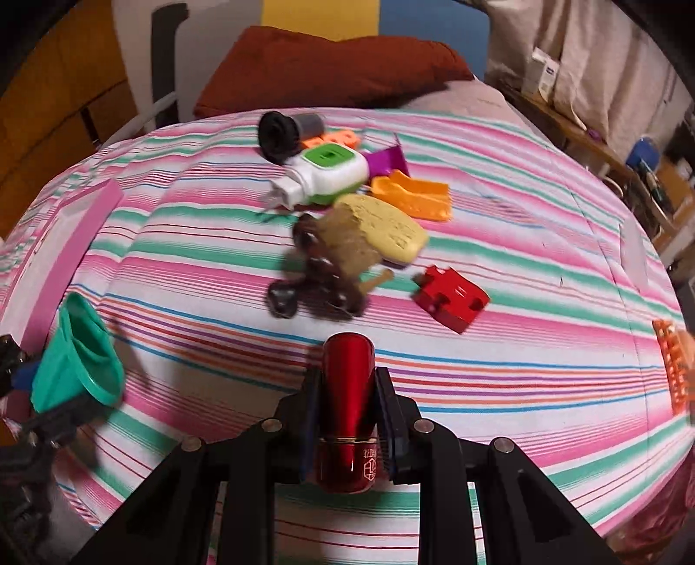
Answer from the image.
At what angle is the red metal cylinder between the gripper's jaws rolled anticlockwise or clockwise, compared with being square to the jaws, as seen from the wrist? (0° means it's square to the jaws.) 1° clockwise
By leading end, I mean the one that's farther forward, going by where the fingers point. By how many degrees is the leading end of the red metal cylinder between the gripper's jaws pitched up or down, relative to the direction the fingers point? 47° up
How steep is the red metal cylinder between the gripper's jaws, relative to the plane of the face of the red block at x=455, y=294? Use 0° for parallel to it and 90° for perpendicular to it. 2°
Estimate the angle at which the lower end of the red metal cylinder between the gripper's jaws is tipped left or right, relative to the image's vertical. 1° left
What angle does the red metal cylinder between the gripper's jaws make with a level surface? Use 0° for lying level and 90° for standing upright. 1°
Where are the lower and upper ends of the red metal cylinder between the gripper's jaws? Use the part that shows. x=346, y=493 and x=348, y=332
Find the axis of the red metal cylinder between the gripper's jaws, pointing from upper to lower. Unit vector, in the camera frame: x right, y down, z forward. [-0.01, 0.84, -0.54]
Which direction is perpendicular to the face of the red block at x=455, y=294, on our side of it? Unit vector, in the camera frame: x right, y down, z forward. [0.04, -0.57, -0.82]
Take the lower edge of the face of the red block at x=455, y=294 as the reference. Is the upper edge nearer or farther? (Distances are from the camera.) farther
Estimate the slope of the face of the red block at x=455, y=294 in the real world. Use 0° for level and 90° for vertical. 1°
